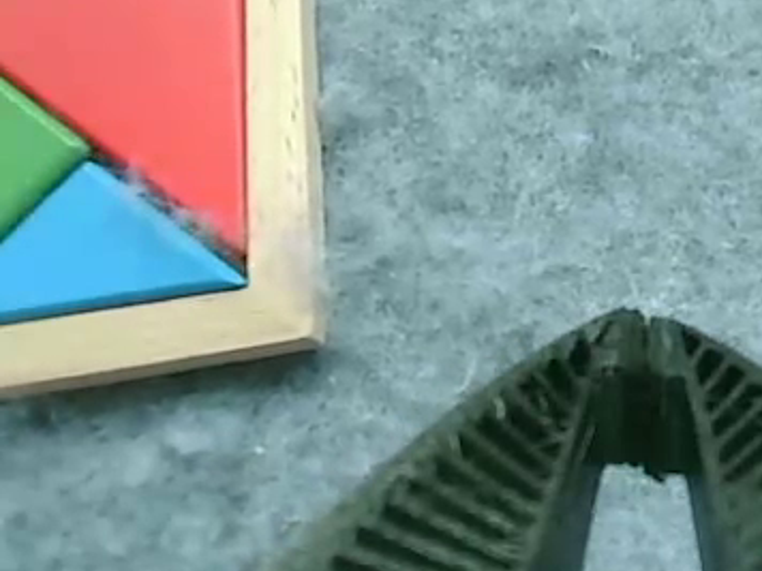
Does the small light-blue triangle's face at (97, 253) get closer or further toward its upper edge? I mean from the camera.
Further
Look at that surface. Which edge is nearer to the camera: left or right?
Right
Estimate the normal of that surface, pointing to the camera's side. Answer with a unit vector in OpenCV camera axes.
(-0.24, -0.24, -0.94)
